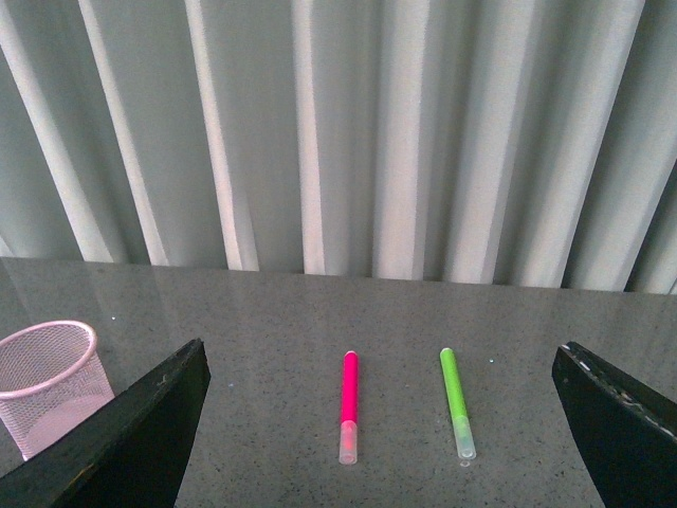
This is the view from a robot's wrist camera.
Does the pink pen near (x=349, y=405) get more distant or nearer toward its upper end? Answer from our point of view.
More distant

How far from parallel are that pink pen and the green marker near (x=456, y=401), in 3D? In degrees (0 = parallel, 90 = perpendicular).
1 deg

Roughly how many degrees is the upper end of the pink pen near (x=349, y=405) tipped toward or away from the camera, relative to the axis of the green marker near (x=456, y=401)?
0 deg

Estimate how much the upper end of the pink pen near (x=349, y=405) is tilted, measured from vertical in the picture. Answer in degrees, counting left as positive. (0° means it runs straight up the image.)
-2

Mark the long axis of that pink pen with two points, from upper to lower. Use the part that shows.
(x=352, y=350) and (x=347, y=464)

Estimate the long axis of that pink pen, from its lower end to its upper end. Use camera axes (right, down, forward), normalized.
x=0.06, y=-0.50, z=0.86

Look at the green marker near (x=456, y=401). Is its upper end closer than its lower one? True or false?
False

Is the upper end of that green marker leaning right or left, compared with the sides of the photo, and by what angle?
Left by 11 deg

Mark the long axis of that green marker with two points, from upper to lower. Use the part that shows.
(x=445, y=348) and (x=467, y=459)

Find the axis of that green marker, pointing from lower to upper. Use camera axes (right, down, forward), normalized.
x=0.07, y=-0.50, z=0.86

